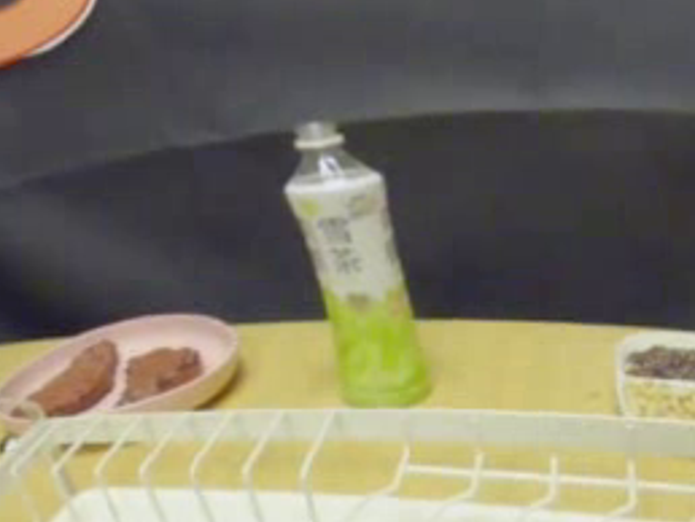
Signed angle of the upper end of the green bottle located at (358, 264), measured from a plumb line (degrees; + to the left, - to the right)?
2
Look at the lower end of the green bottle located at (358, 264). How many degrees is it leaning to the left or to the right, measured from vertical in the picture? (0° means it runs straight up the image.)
16° right.
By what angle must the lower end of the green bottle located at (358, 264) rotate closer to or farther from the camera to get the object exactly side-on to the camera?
Turn it 8° closer to the camera.
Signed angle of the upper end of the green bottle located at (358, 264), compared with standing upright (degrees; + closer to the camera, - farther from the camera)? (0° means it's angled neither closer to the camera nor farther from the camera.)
-6
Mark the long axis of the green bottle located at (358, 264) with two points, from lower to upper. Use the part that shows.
(393, 408) and (310, 124)
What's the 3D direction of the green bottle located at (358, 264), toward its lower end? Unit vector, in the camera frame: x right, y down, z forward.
[0.20, 0.97, 0.13]
